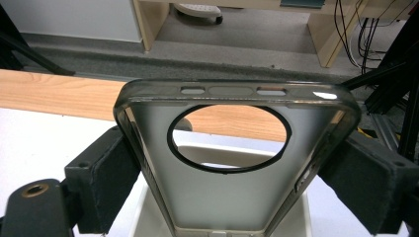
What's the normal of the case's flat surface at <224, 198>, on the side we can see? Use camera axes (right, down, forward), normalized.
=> (-0.04, 0.70, -0.72)
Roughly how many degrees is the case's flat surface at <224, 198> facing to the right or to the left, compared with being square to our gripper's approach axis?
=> to the left by 3°
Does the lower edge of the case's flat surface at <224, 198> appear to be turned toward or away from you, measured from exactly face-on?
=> away from me
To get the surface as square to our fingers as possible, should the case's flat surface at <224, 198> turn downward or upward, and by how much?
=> turn it upward by 26°
